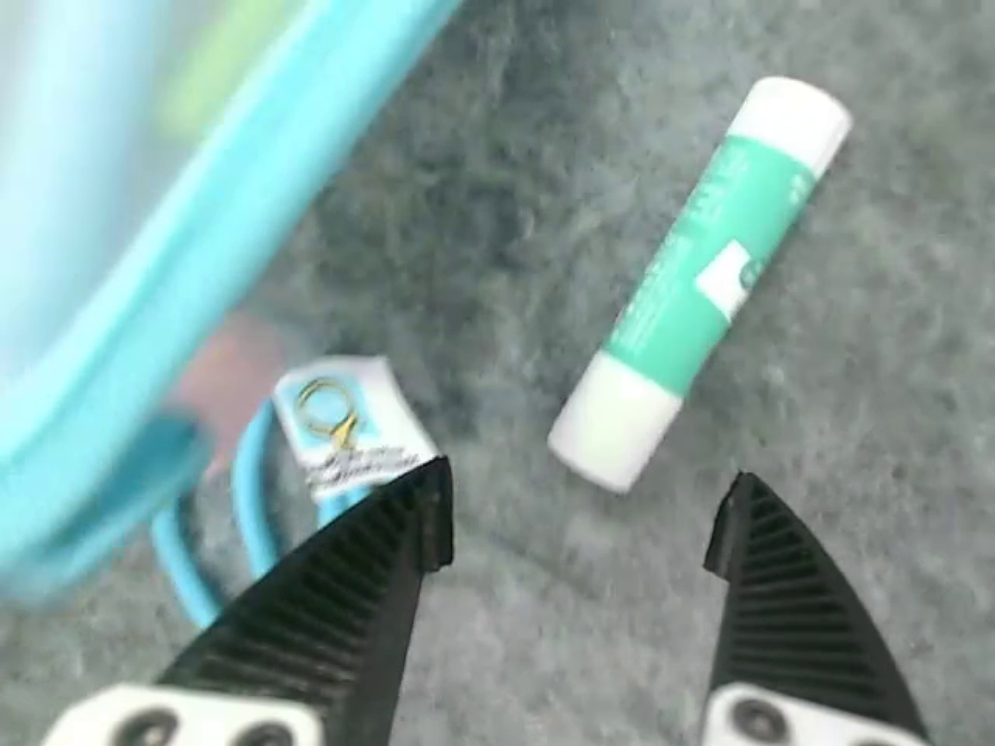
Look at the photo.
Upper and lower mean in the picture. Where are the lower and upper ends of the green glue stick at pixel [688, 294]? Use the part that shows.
[581, 475] and [812, 86]

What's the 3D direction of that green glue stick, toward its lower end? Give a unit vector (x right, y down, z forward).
[-0.48, 0.86, 0.15]

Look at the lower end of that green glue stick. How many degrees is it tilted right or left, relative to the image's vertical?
Left by 31 degrees

